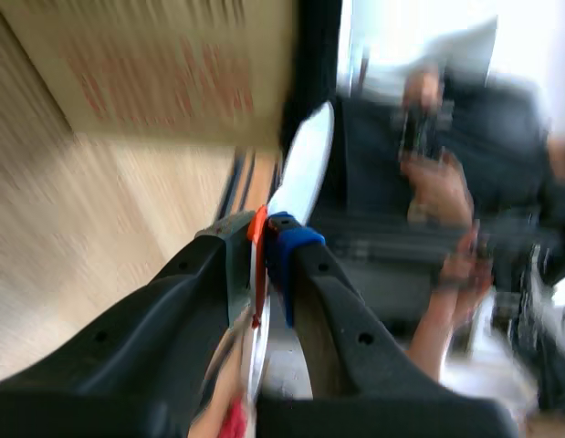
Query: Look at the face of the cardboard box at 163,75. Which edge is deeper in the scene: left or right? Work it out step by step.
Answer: Normal (right, down, forward): (-0.18, 0.79, -0.59)
Result: left
